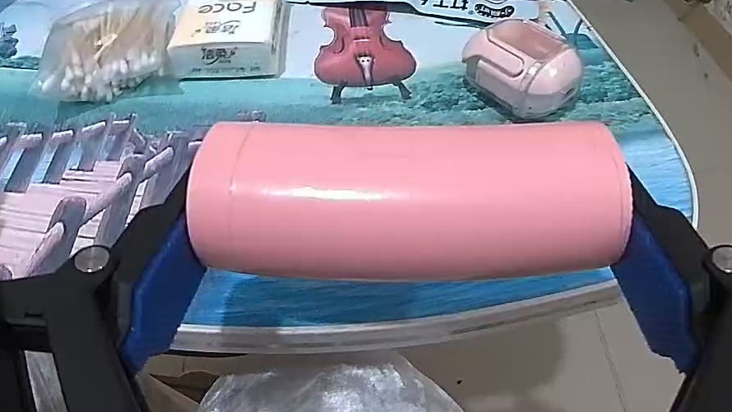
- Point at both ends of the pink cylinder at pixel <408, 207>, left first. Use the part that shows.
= <186, 193> and <630, 195>
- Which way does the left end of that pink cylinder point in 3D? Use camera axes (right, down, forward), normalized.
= x=-1.00, y=-0.02, z=0.07
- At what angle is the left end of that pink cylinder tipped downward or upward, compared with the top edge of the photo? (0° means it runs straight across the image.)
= 0 degrees
